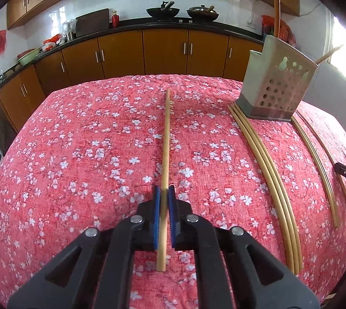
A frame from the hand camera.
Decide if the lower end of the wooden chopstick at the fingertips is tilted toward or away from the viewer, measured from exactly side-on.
toward
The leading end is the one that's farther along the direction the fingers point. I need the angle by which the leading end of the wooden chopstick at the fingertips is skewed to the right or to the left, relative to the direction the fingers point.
3 degrees right
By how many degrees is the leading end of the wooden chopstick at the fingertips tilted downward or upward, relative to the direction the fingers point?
35 degrees up
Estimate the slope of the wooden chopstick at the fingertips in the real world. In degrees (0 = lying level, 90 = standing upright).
1 degree
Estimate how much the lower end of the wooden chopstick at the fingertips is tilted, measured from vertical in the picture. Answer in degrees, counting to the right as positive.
-2
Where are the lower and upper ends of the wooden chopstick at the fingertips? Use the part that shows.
column 161, row 271 and column 168, row 88
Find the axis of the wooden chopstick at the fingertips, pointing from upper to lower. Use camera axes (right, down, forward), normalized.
x=0.00, y=0.77, z=-0.64
